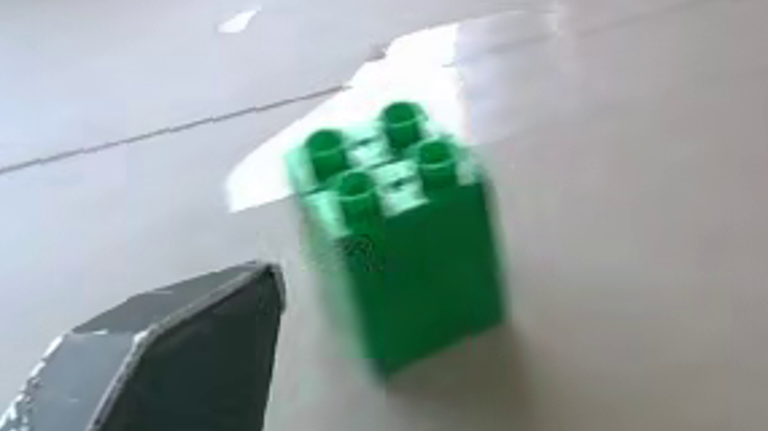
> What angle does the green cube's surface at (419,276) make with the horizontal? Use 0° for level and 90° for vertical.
90°
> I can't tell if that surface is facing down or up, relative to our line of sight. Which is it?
down
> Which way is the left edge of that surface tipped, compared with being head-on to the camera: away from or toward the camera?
toward the camera
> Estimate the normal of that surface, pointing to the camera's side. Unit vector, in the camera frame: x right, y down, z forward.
[0.31, 0.55, -0.78]
